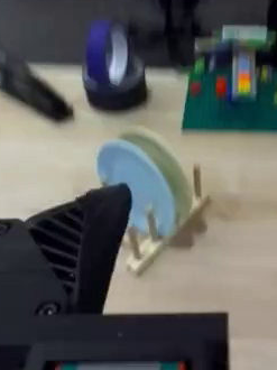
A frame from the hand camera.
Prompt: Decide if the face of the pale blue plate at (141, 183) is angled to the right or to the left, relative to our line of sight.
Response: Left

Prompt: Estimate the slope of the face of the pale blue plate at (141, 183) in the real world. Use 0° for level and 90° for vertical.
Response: 81 degrees

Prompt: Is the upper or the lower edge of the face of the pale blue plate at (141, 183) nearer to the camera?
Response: Upper

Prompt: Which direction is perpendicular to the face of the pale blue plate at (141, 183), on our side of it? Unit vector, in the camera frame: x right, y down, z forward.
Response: [-0.71, 0.48, -0.52]

